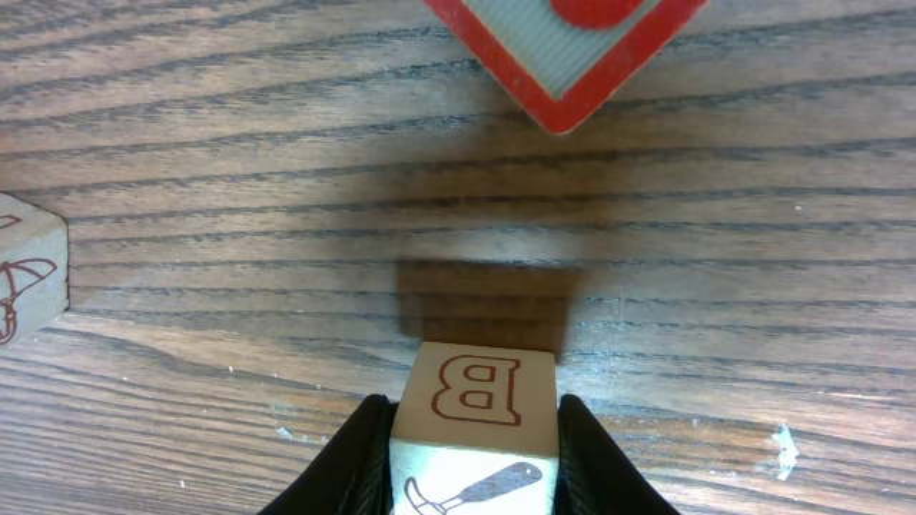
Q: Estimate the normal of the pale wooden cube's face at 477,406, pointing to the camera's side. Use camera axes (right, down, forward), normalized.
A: (0.04, -0.92, -0.40)
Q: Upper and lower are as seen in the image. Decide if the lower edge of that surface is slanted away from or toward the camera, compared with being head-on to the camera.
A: Toward.
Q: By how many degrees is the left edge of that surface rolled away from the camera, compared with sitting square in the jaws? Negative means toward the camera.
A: -2
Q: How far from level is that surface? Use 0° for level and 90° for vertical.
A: 87°.
